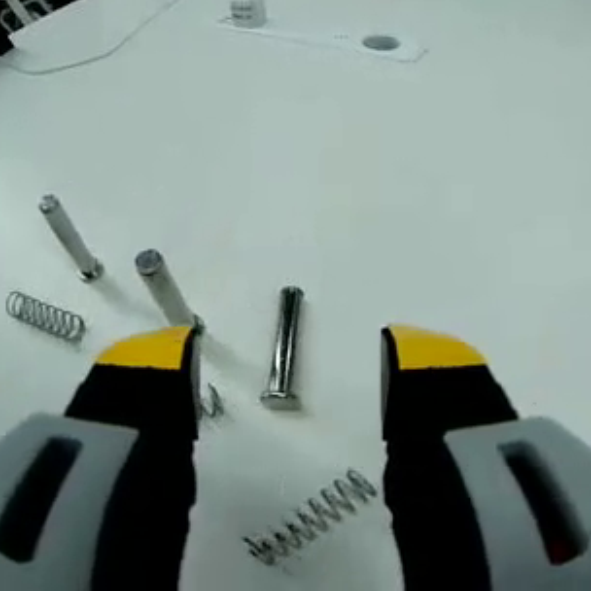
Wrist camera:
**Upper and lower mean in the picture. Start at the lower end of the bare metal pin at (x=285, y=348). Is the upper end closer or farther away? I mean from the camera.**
Farther away.

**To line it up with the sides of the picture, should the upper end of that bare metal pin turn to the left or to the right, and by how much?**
Turn it 7 degrees left.

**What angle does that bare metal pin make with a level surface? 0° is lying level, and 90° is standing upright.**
3 degrees.

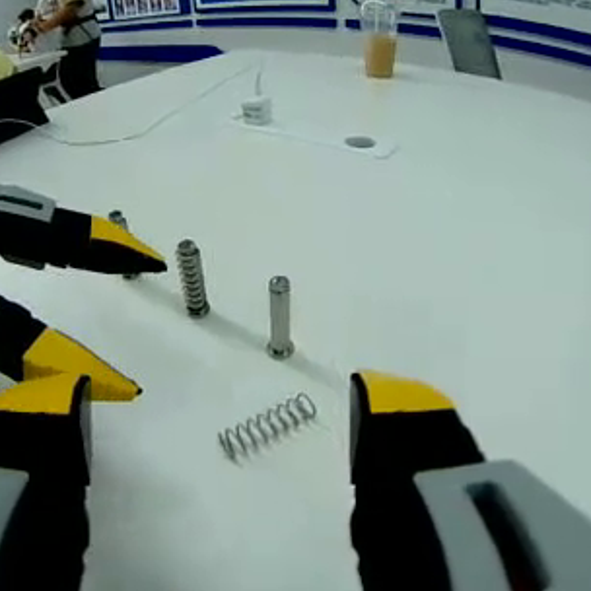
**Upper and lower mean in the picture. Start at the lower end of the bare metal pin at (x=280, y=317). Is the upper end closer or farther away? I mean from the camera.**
Closer.

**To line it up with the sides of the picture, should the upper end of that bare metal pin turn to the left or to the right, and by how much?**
Turn it 2 degrees right.

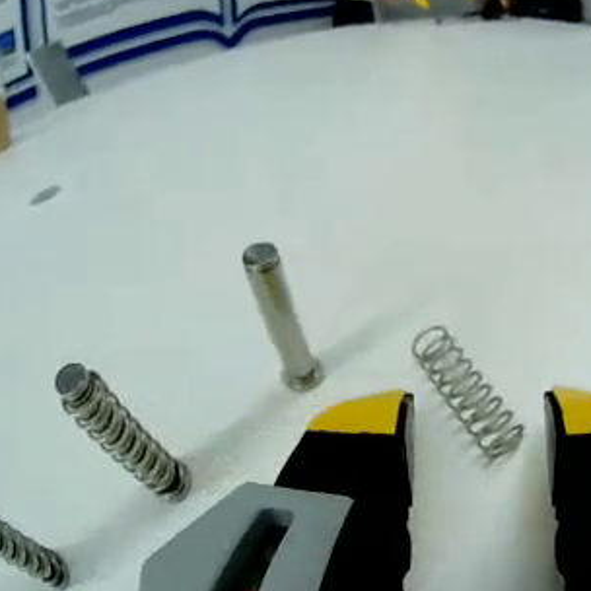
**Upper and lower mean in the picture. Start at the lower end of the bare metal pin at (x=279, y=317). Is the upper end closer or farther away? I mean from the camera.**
Closer.

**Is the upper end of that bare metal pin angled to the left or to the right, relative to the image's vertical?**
Left.

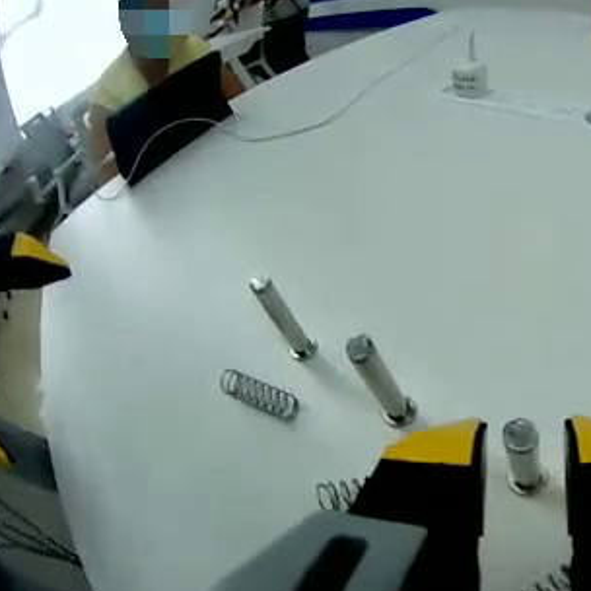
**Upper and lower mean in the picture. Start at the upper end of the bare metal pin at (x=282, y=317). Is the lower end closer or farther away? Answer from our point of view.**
Farther away.

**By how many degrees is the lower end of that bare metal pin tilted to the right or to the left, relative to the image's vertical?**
33 degrees right.

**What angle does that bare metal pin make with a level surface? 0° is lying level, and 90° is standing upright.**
89 degrees.

